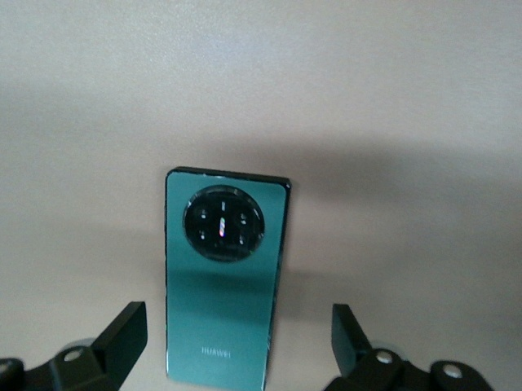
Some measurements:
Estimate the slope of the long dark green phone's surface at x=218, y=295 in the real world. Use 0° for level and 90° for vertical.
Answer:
2 degrees
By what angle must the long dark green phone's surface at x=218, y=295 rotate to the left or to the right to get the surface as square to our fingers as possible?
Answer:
Turn it right by 6 degrees
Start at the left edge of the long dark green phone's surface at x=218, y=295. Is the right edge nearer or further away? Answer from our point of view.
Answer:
Nearer
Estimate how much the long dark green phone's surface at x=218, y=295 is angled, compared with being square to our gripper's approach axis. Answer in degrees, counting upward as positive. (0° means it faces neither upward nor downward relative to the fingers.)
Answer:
-11
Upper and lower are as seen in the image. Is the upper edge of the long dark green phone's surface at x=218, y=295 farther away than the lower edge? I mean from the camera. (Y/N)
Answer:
N
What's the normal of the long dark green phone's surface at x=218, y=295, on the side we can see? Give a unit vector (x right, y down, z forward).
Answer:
[-0.09, 0.31, -0.95]
